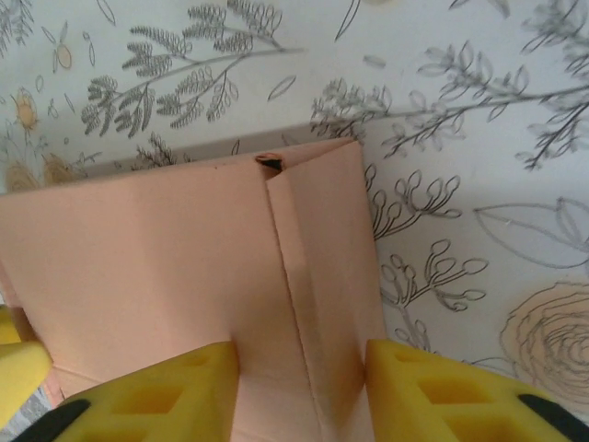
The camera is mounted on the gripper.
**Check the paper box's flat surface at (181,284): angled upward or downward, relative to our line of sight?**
Downward

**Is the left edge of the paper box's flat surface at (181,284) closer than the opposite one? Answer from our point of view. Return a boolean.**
False

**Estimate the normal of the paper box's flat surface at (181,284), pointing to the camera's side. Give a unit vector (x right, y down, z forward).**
x=-0.49, y=0.33, z=-0.80

